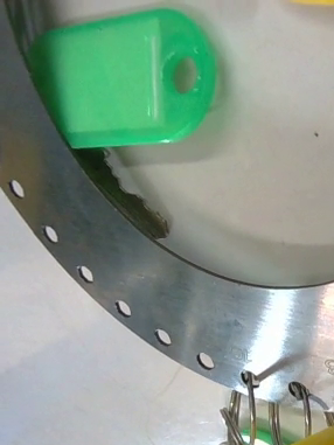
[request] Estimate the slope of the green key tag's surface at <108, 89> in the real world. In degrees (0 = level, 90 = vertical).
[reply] 3°
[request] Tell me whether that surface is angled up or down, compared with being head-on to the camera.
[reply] down
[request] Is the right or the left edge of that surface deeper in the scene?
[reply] left
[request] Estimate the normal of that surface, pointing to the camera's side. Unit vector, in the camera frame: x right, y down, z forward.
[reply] [-0.68, 0.29, -0.67]
